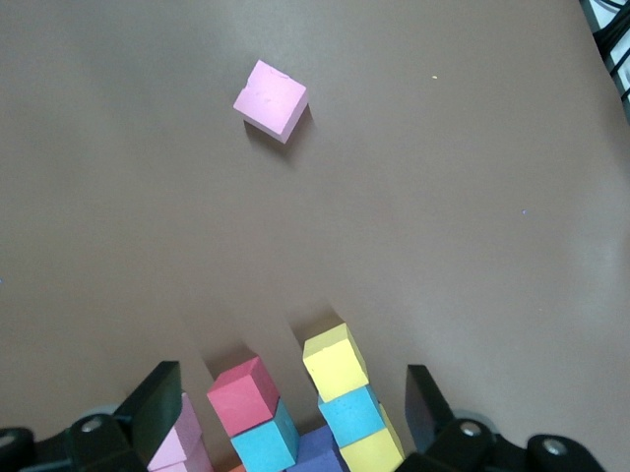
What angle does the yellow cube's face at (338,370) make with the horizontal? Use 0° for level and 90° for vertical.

0°

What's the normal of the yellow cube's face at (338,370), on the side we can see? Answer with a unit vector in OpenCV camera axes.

x=-0.03, y=0.05, z=-1.00

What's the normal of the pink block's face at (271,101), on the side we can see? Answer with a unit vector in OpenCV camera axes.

x=-0.03, y=0.05, z=-1.00

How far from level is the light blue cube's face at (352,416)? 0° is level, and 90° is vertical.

1°

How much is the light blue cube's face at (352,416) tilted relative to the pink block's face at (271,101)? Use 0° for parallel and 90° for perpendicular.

1°

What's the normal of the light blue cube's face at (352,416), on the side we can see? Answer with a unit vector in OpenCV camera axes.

x=-0.03, y=0.07, z=-1.00

